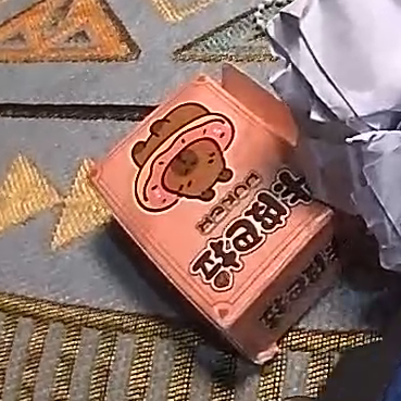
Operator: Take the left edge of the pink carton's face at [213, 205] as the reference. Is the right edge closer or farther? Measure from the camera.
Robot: closer
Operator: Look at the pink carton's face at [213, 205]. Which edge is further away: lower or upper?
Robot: the upper edge
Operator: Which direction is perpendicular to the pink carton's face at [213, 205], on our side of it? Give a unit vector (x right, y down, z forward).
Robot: [-0.33, -0.52, -0.79]
